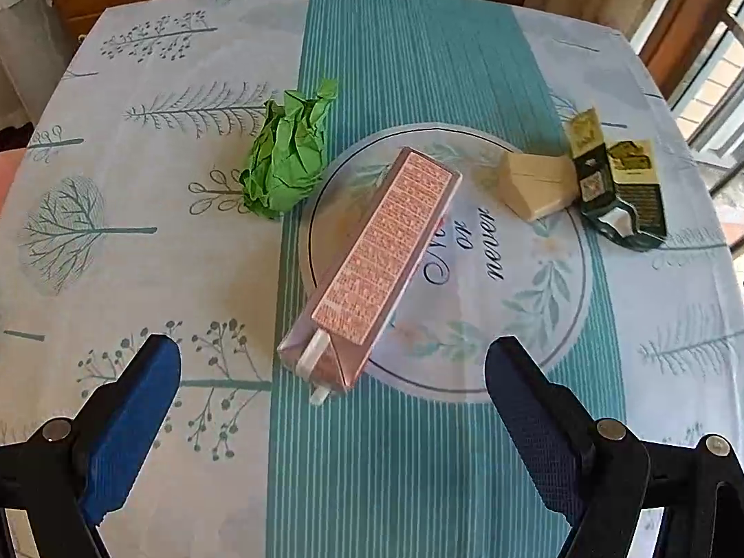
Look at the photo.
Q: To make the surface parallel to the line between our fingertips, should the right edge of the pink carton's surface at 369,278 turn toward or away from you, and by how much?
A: Turn it 3 degrees toward me
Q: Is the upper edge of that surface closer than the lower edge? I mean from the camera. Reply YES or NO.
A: NO
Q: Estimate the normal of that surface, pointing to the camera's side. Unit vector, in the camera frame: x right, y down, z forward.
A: [0.15, -0.33, -0.93]
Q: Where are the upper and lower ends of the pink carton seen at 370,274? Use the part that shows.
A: 434,158 and 303,388
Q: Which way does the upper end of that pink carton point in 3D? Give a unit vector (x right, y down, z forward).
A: [0.46, -0.81, 0.35]
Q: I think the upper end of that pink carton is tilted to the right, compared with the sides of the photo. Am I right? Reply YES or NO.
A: YES
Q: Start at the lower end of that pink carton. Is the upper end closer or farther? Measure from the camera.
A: Farther
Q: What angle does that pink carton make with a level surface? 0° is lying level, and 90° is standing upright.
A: 0 degrees
